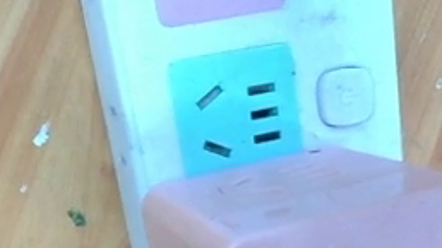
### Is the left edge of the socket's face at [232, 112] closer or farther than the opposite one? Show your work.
Normal (right, down, forward): (0.34, 0.11, -0.94)
Result: Closer.

